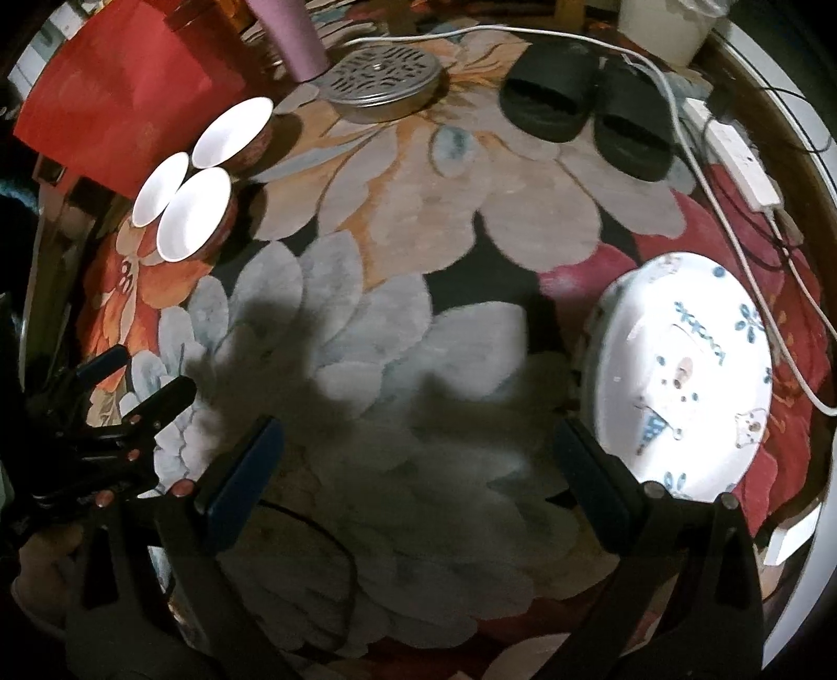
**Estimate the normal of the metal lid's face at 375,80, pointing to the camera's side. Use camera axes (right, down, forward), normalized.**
(-0.13, -0.21, -0.97)

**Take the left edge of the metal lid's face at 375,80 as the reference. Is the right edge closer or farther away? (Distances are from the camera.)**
Closer.

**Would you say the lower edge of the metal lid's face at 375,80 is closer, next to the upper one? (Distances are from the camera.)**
Yes.

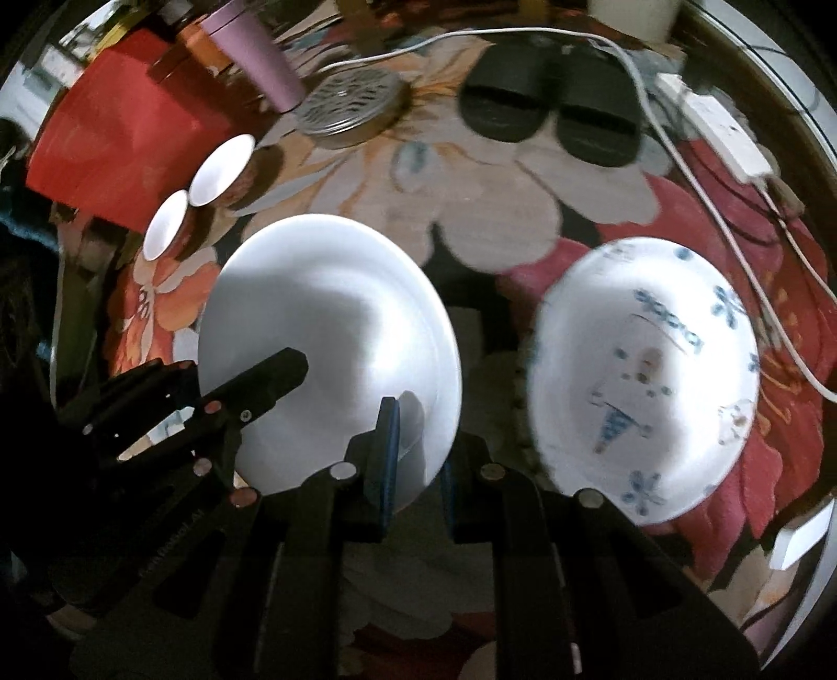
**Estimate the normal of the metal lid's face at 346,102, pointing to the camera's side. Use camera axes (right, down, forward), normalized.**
(-0.25, -0.20, -0.95)

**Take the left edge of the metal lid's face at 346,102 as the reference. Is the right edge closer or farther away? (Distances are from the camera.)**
Closer.

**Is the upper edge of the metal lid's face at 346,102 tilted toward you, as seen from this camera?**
No.

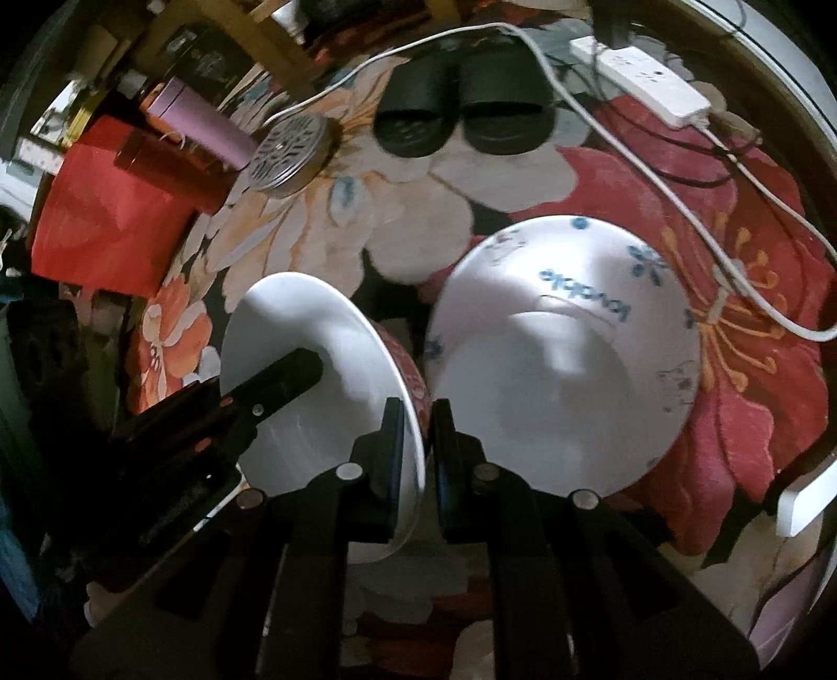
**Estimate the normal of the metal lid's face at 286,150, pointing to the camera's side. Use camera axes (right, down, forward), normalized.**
(-0.35, -0.18, -0.92)

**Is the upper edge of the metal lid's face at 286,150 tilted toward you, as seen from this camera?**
No.

